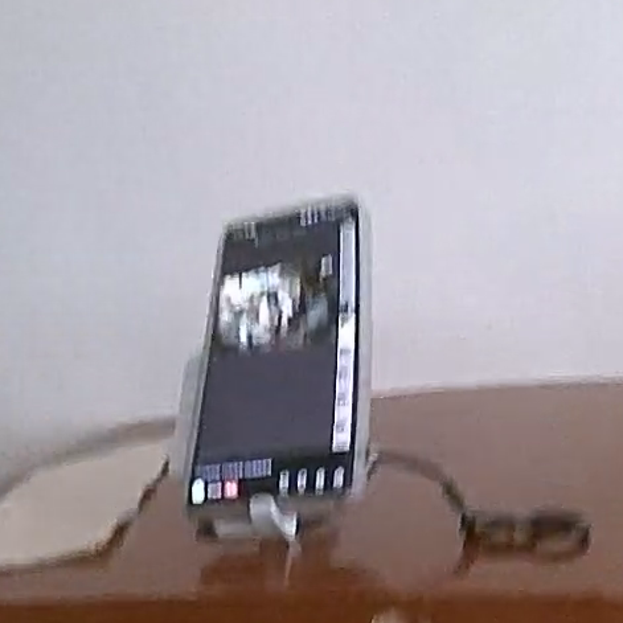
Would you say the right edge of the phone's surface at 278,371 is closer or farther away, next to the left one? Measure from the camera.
Closer.

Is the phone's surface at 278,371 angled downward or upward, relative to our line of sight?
Up.

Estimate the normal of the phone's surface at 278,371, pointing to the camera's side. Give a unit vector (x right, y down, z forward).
[-0.37, -0.60, -0.71]

